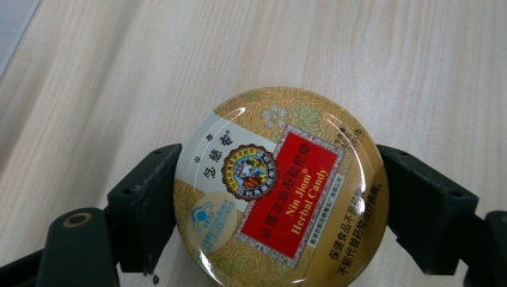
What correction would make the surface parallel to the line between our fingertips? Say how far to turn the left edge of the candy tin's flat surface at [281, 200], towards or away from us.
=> turn it 1 degree away from us
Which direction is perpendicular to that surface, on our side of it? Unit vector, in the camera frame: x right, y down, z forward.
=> x=0.02, y=-0.22, z=-0.98
